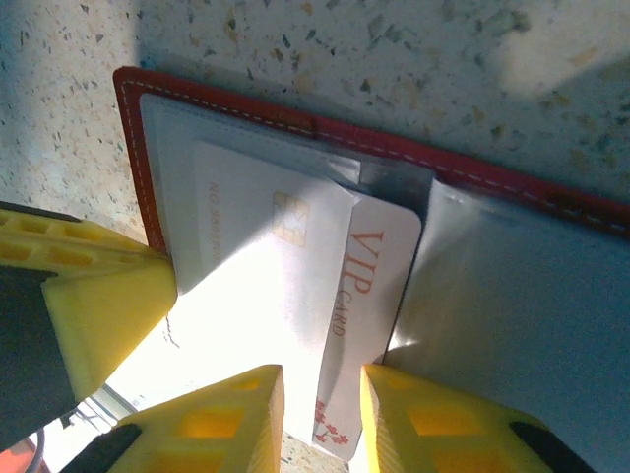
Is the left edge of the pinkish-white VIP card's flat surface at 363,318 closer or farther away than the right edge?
Farther away.

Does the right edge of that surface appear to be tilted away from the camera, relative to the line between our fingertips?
No.

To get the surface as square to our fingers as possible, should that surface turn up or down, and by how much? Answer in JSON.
{"turn": "up", "degrees": 3}

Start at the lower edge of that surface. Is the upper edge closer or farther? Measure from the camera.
Closer.

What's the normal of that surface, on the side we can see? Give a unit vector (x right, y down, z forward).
x=-0.49, y=0.43, z=-0.76

